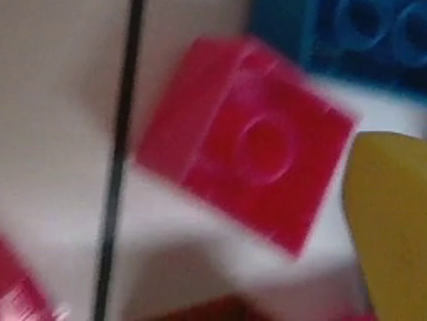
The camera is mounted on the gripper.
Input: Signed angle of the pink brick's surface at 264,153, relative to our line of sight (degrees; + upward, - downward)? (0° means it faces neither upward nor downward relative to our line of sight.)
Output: -10
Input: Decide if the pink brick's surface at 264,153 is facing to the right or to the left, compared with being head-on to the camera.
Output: Right
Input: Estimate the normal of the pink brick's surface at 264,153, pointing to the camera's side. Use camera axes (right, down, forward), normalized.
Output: (0.42, 0.17, -0.89)
